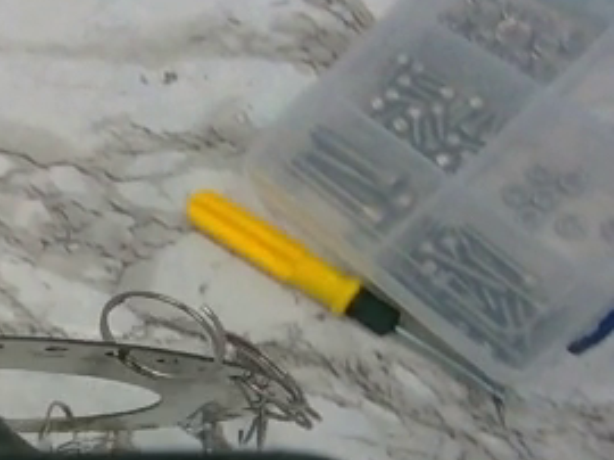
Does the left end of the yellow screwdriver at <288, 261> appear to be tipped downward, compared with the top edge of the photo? No.
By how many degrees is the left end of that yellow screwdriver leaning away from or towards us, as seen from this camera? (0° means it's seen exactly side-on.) Away from us by 6°.
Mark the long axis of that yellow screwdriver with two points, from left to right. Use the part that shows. <188, 200> and <398, 327>
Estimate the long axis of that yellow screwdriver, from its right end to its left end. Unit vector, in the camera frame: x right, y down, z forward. (-0.84, -0.52, 0.11)
